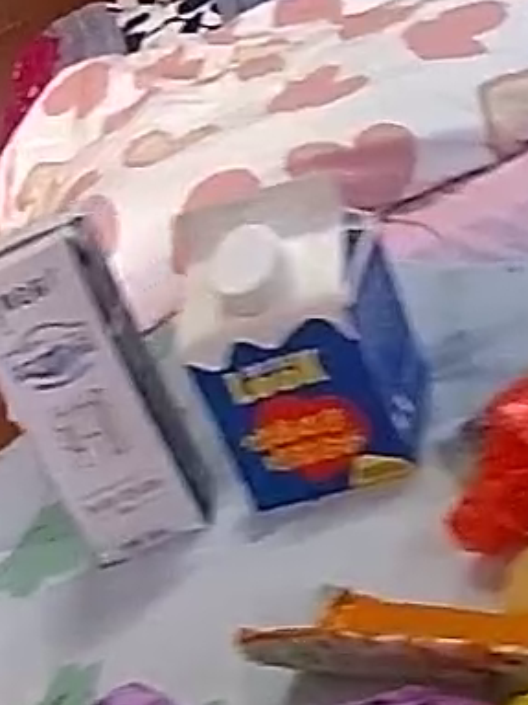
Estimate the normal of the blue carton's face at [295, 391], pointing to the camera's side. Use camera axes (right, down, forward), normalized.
(-0.20, 0.47, -0.86)
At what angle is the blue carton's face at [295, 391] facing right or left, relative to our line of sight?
Left by 11 degrees.
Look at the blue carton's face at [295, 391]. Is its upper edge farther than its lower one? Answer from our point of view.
No.
